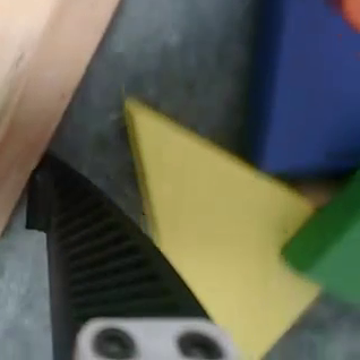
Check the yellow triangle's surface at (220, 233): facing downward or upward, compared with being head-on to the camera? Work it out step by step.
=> Normal (right, down, forward): x=0.25, y=0.47, z=-0.85
Result: Down
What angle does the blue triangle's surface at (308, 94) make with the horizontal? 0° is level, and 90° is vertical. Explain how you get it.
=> Normal (right, down, forward): x=0.25, y=0.49, z=-0.84
Up: x=0.30, y=0.48, z=-0.83
Result: 3 degrees
